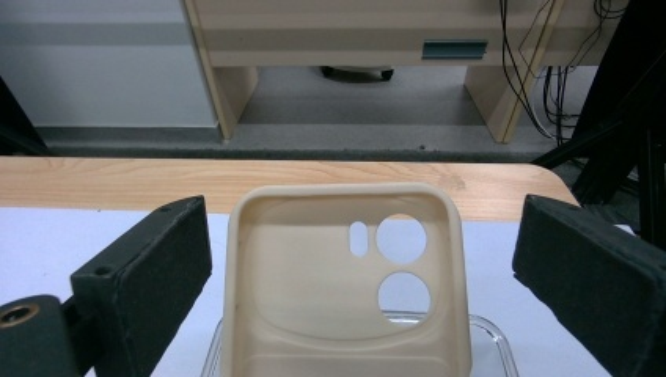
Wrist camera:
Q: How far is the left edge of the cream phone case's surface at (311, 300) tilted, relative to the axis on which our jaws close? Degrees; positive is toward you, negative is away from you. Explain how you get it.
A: Normal (right, down, forward): [-0.02, -0.23, -0.97]
Line between the fingertips: [1.00, 0.01, 0.01]
Result: -2
